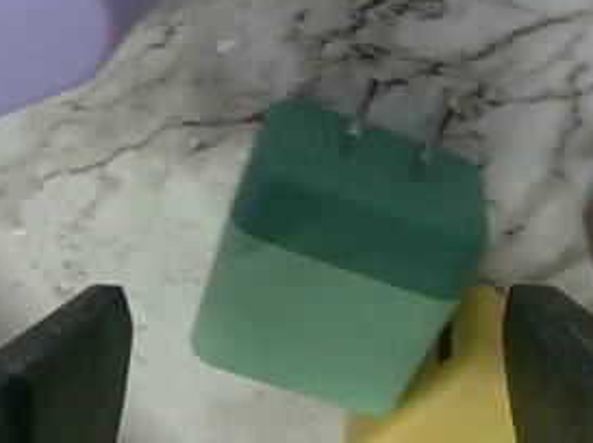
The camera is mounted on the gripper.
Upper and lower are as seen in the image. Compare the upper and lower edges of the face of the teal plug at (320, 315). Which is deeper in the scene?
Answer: the lower edge
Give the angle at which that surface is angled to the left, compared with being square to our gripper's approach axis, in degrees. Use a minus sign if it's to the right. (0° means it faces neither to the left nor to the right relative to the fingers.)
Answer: 6
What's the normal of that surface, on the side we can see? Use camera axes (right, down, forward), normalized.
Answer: [-0.14, 0.57, -0.81]
